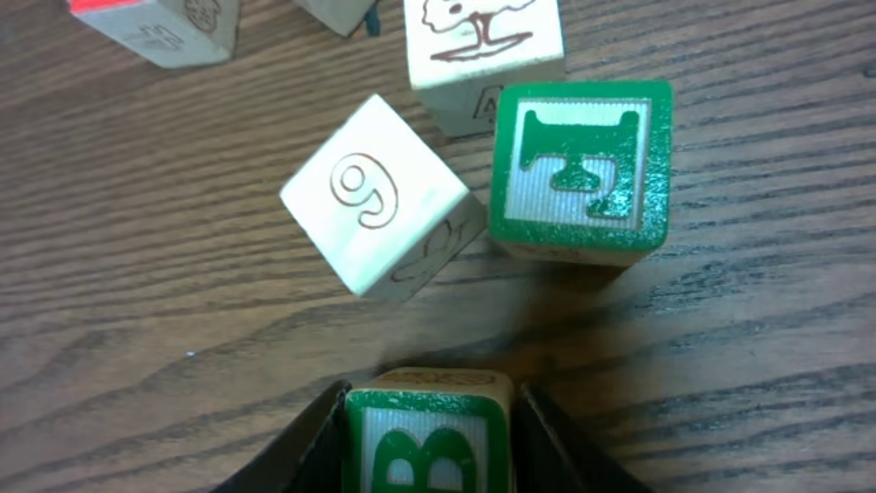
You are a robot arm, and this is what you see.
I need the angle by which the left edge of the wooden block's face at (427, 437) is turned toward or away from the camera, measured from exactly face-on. Away from the camera by 15°.
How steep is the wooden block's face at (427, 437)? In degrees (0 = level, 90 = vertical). 3°.
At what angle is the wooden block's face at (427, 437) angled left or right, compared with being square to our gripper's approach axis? Left by 15°.
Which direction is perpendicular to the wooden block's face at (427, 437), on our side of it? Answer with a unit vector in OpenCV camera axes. x=-0.22, y=-0.10, z=-0.97
